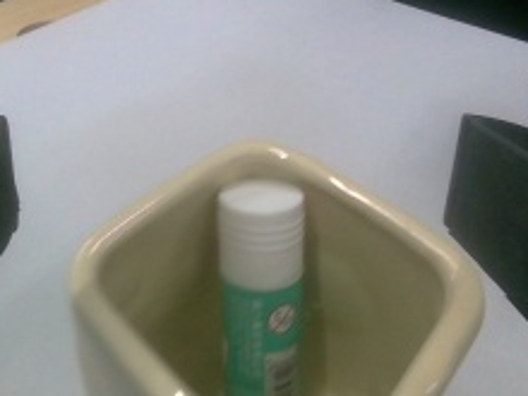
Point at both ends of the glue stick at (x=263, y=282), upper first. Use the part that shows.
(x=260, y=181) and (x=266, y=395)
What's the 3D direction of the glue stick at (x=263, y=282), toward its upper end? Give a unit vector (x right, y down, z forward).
(-0.01, -0.94, -0.35)
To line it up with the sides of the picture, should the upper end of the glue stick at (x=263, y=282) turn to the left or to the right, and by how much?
Turn it right by 1 degree.
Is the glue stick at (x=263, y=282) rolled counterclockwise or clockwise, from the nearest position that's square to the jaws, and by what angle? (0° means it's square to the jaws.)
CCW by 3 degrees.
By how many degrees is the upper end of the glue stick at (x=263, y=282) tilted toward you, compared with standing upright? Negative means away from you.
-25
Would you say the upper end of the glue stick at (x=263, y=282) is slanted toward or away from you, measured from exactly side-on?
Toward.
